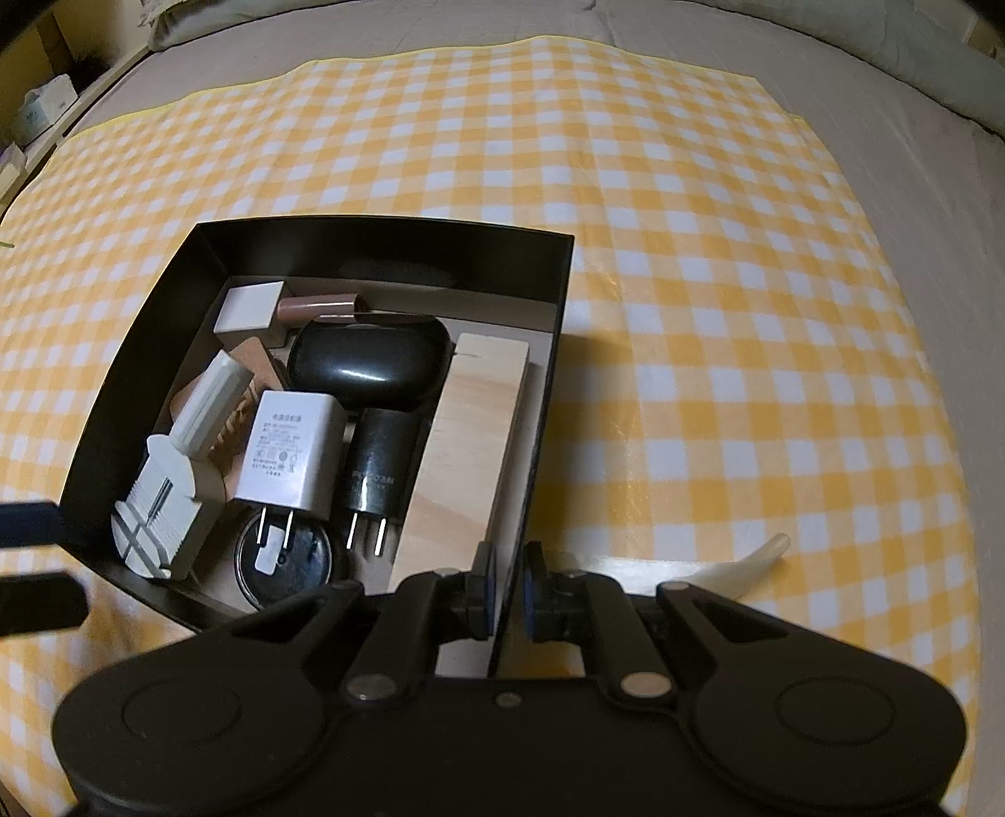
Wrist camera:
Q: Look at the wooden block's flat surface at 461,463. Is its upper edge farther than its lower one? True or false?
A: True
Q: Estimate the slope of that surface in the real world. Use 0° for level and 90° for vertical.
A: 1°
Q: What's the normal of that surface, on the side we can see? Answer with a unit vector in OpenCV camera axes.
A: (-0.04, -0.42, -0.90)
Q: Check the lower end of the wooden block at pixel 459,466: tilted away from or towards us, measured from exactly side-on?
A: Towards us
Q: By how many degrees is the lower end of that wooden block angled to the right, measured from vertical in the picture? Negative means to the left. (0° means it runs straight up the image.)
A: -15
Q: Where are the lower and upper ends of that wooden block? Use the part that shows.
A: 425,599 and 496,333
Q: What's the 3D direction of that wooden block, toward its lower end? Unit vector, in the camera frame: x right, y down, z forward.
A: (-0.22, 0.89, -0.40)
